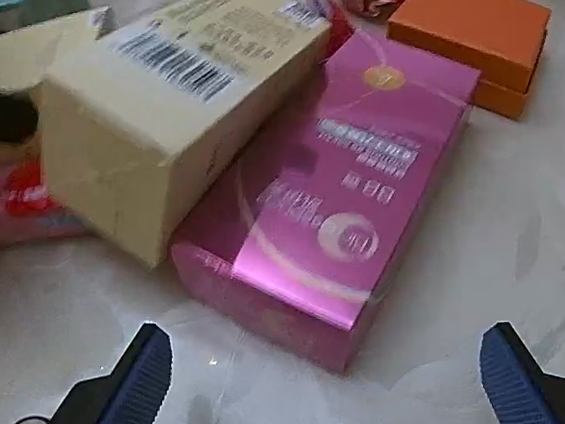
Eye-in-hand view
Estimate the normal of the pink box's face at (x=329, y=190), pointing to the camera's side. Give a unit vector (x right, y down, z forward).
x=-0.02, y=-0.61, z=-0.79
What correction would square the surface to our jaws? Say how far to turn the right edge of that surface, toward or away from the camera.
Turn it toward the camera by 3°.
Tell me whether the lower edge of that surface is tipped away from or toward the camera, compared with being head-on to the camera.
Toward.
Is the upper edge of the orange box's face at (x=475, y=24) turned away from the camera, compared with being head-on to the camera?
Yes.
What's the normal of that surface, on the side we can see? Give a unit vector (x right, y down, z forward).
x=-0.05, y=-0.60, z=-0.80
